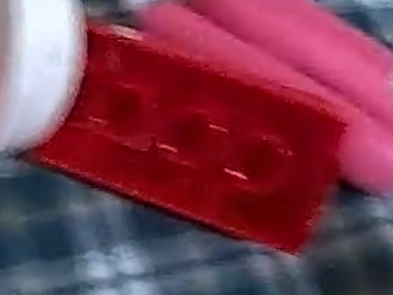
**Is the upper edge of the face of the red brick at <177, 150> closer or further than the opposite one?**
closer

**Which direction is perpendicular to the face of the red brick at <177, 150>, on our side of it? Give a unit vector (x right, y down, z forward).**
(0.00, 0.31, -0.95)

